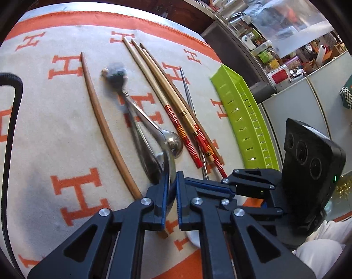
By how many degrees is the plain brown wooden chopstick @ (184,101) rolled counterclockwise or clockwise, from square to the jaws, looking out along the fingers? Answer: Counterclockwise by 33°
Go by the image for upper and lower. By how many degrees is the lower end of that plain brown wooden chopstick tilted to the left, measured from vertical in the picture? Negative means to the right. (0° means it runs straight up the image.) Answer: -34
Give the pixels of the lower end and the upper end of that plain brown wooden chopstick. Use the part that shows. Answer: (222,164) and (140,42)
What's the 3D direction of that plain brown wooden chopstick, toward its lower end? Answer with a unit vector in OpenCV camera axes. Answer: [0.52, 0.85, -0.05]
